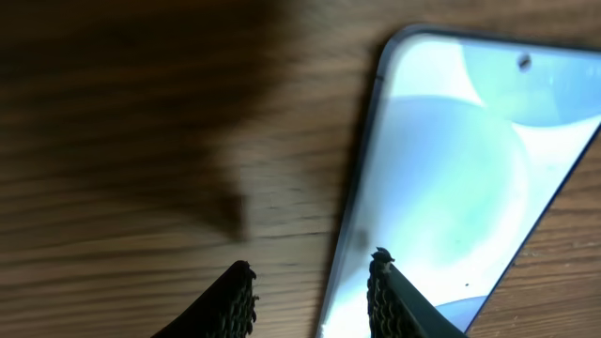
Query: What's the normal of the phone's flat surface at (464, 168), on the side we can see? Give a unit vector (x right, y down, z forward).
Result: x=0.15, y=0.48, z=-0.87
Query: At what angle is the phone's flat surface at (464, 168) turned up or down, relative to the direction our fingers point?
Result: Down by 3°
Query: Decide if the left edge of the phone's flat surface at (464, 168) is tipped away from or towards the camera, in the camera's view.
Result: Towards
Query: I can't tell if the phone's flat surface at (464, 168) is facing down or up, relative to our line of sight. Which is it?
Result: Down
